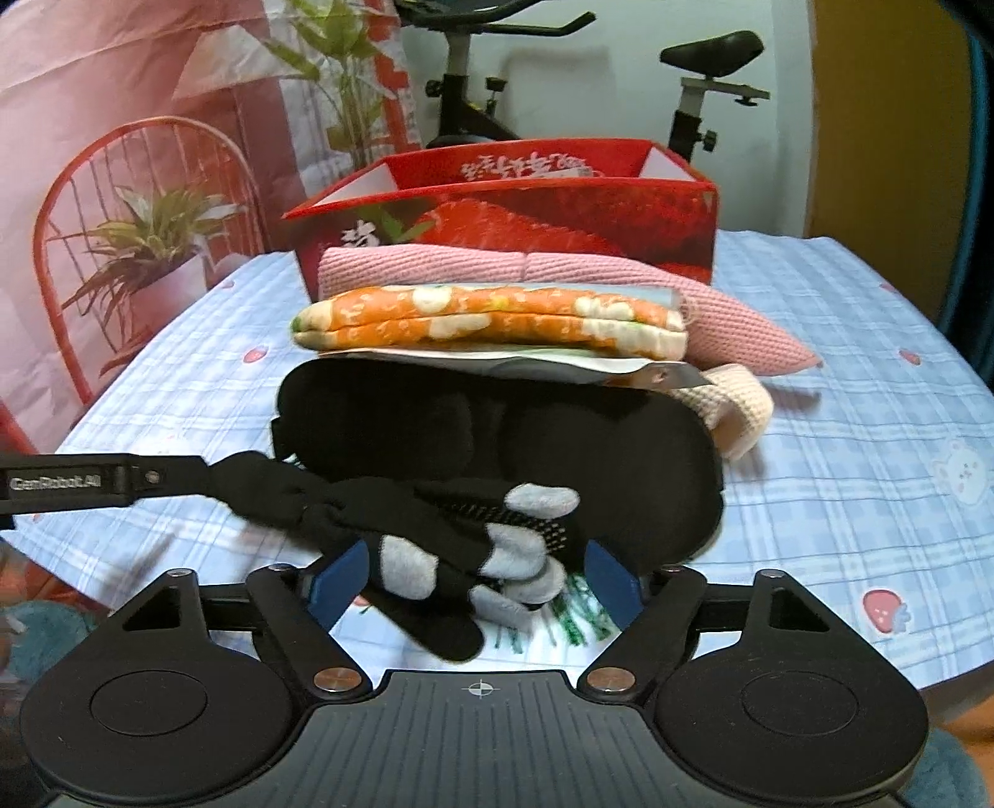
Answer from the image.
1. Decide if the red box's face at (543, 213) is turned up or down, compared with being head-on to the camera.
down
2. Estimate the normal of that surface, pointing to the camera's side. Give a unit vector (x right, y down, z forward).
(-0.14, 0.62, -0.77)
